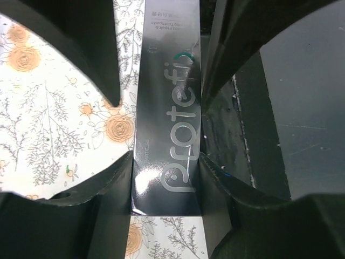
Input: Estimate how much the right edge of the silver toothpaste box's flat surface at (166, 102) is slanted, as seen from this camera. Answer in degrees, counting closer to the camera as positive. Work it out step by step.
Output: Normal (right, down, forward): (0.09, -0.29, -0.95)
Result: -4
